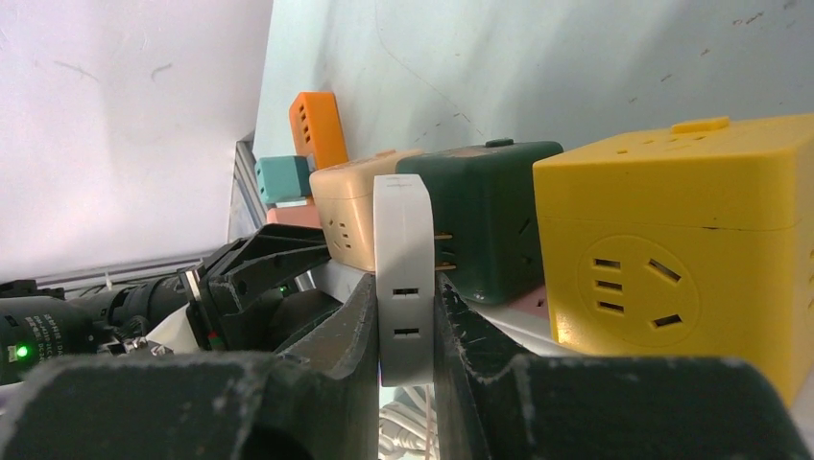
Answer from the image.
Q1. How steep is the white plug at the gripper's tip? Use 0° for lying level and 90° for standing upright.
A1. 2°

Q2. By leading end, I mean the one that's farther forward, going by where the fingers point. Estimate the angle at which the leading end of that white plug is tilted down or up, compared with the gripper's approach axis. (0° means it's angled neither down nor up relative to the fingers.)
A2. up by 47°

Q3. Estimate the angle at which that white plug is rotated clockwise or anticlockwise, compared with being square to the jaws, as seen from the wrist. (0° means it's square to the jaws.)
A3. anticlockwise by 1°

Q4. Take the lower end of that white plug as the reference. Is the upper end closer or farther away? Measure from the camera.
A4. closer

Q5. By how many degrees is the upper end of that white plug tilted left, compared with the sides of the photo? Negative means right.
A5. 0

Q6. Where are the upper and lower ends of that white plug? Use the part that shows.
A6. column 403, row 175 and column 405, row 385

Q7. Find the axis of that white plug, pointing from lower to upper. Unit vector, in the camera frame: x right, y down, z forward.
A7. x=-0.01, y=-0.99, z=-0.14

